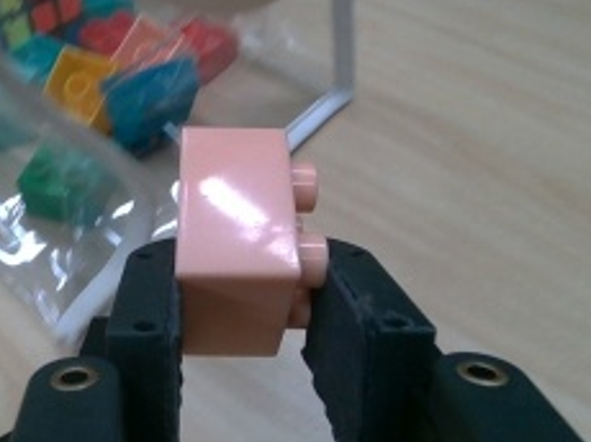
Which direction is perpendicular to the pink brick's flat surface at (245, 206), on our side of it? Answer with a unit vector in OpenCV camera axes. (0.07, -0.63, -0.78)
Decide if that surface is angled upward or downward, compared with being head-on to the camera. up
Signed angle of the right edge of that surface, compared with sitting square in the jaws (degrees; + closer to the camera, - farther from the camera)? 4
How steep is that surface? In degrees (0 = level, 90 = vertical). 6°
